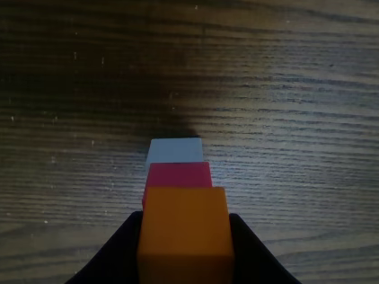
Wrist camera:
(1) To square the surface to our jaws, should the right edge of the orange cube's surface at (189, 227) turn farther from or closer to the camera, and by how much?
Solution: turn it closer to the camera by 1°
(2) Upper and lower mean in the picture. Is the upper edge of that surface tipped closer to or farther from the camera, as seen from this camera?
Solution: farther
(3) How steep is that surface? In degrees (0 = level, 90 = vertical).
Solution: 70°
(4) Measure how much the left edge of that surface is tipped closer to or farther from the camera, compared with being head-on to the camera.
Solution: closer by 1°
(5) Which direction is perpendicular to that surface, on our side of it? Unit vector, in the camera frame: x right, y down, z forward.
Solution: [0.01, -0.73, -0.68]
